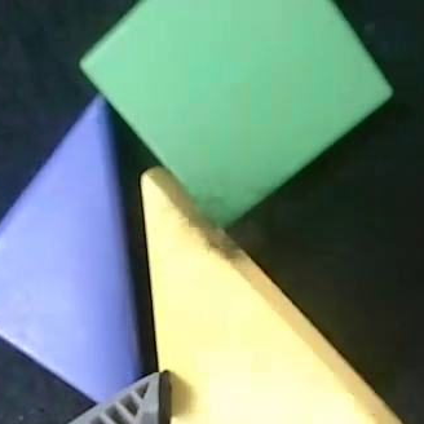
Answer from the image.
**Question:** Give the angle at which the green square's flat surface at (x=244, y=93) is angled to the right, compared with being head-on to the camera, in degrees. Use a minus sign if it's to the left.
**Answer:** 4

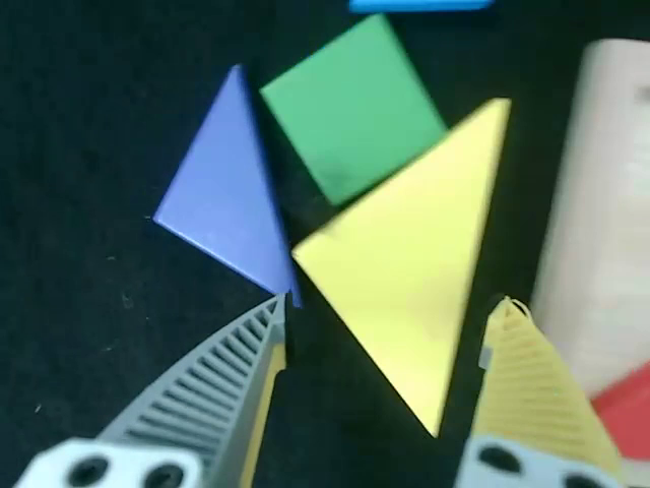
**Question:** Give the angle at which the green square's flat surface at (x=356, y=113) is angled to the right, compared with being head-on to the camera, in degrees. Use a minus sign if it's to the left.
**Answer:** 5

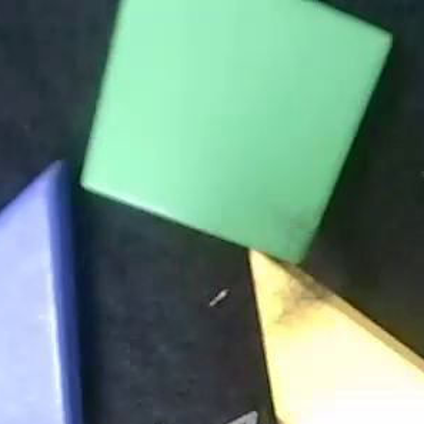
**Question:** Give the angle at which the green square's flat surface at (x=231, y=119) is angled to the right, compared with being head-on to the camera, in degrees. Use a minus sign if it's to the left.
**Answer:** -2

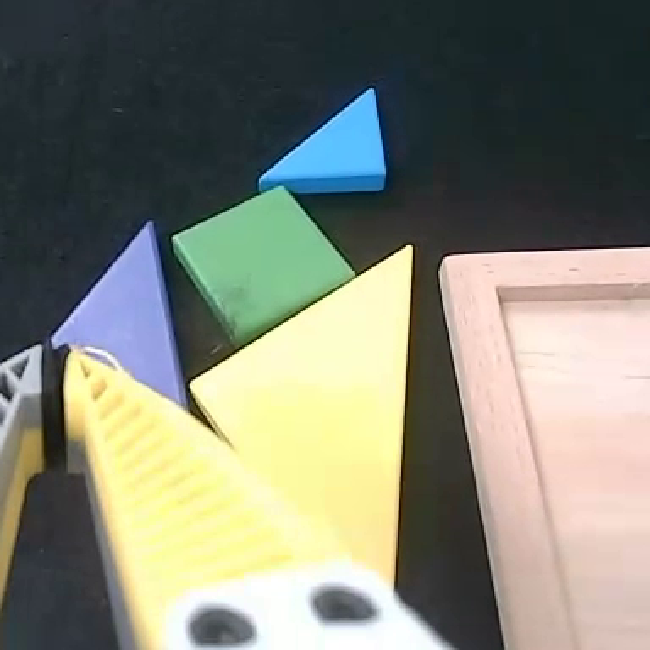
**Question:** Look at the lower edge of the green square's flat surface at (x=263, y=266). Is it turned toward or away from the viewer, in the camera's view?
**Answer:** toward the viewer

